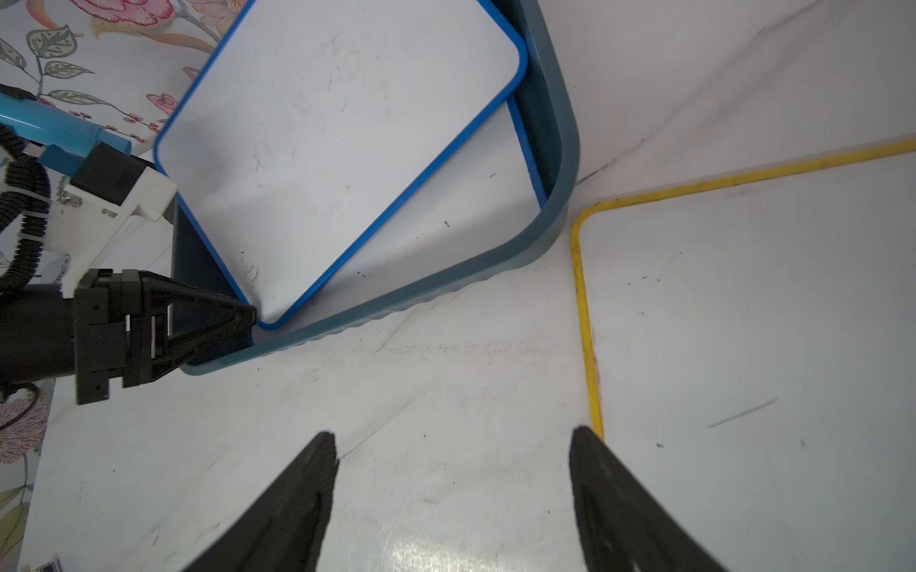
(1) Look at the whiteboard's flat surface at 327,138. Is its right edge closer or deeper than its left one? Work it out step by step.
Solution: Normal (right, down, forward): (-0.33, 0.10, -0.94)
Result: Closer
